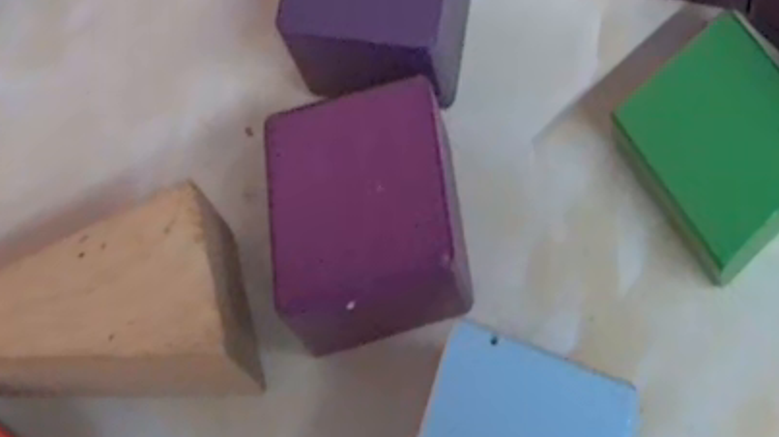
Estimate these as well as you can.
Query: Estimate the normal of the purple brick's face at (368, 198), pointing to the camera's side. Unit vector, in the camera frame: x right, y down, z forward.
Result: [-0.19, -0.21, -0.96]
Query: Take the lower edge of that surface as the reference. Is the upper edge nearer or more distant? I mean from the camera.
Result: more distant
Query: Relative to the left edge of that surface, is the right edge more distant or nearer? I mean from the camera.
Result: nearer
